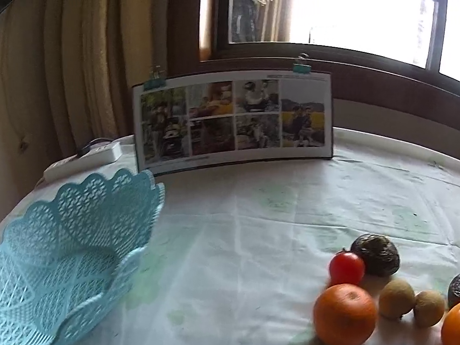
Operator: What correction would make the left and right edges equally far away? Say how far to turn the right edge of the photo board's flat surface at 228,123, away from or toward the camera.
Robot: Turn it 3° toward the camera
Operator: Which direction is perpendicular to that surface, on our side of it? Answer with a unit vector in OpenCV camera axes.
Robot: (0.06, 0.09, -0.99)
